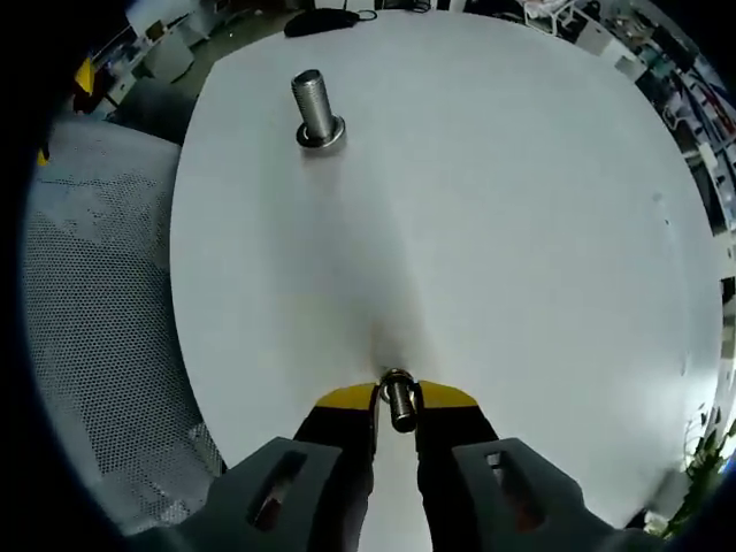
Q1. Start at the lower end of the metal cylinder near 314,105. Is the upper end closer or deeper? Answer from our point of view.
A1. Closer.

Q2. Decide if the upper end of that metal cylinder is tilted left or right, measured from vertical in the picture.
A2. Left.

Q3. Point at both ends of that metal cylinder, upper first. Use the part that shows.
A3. 303,71 and 325,140

